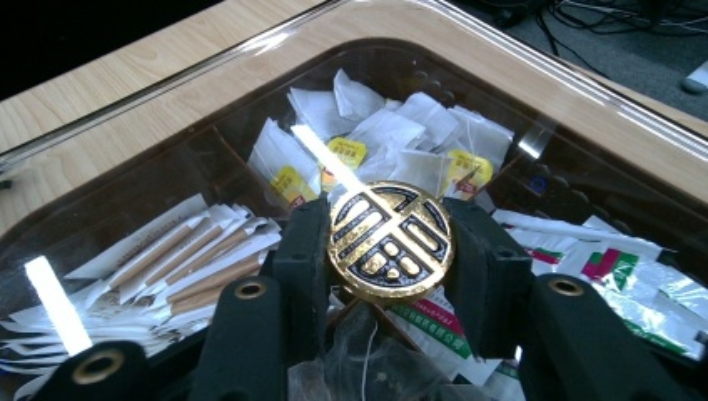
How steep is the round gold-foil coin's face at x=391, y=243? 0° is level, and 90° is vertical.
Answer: 2 degrees.
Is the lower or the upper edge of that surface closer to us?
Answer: Lower.
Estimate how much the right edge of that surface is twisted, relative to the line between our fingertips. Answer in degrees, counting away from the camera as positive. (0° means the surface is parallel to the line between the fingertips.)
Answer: -5
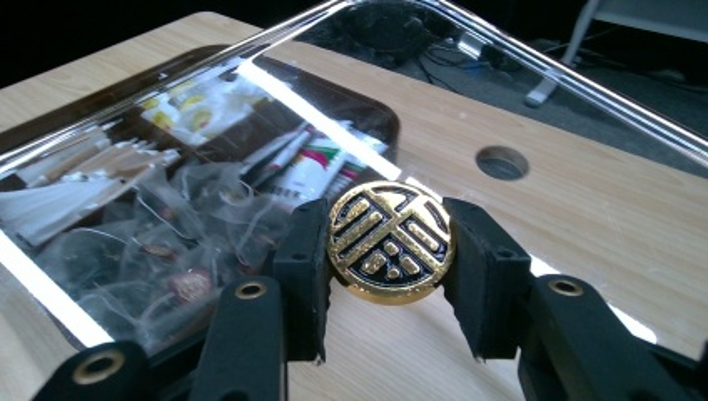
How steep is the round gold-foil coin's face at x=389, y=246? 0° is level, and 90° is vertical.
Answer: 14 degrees.
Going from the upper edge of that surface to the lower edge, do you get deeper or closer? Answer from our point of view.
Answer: Closer.
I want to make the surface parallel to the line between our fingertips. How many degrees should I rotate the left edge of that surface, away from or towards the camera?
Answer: Turn it towards the camera by 6 degrees.
